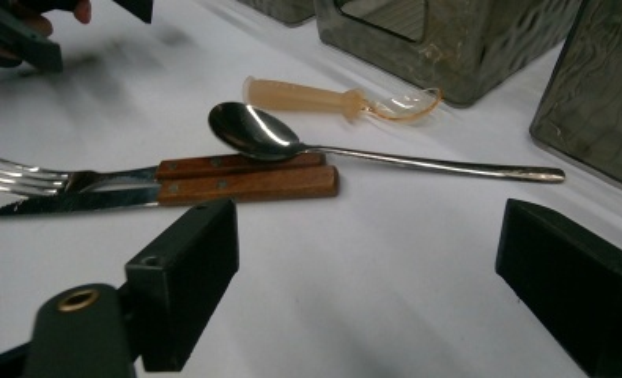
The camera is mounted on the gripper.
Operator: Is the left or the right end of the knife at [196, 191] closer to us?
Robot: The right end.
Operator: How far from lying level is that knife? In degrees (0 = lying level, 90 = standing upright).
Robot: 1°.
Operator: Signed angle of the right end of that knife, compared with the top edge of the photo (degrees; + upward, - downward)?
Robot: 5
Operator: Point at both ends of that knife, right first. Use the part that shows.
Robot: [338, 178] and [0, 210]
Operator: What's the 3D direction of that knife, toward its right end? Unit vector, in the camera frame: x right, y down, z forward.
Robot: x=0.98, y=-0.09, z=-0.19
